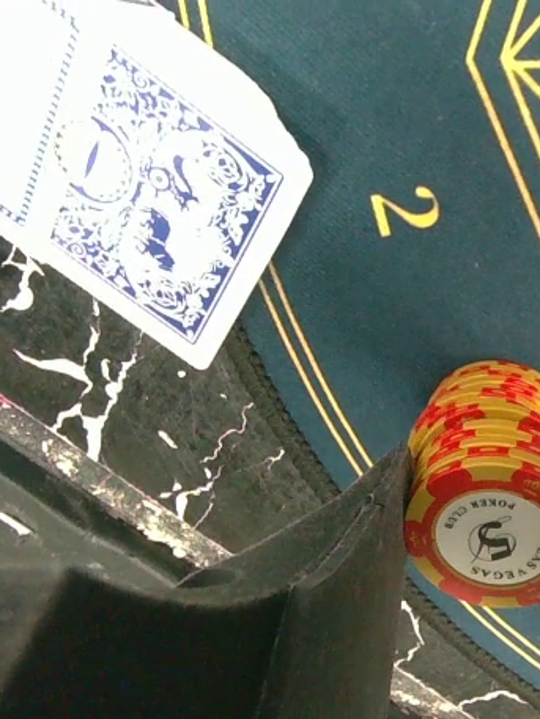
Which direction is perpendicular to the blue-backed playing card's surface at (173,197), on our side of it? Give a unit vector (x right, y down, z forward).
[-0.46, 0.42, -0.78]

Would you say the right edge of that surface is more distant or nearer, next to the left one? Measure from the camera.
nearer

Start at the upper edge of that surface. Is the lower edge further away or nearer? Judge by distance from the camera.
further away

